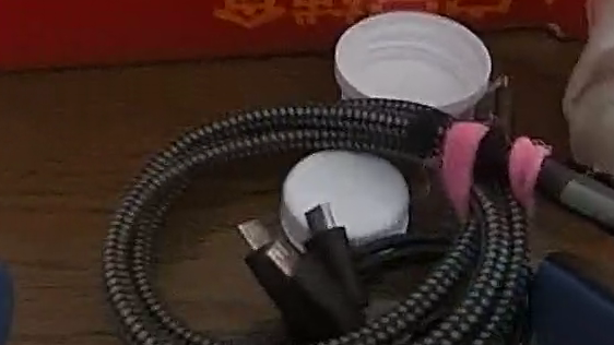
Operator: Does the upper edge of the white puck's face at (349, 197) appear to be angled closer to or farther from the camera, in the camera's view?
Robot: Farther.
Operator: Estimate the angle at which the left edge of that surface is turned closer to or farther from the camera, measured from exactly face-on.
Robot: Farther by 1°.
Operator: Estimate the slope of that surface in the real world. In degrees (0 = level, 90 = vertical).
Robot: 3°.
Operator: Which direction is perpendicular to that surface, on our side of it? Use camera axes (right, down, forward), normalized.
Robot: x=-0.04, y=-0.72, z=-0.70
